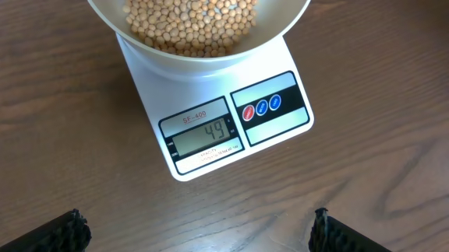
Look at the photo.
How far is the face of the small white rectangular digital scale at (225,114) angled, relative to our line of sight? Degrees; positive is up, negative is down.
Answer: 6
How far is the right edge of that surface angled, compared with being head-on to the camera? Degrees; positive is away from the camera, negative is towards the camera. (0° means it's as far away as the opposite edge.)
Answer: 12
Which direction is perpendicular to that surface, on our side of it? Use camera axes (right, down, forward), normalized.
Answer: x=0.20, y=-0.06, z=-0.98
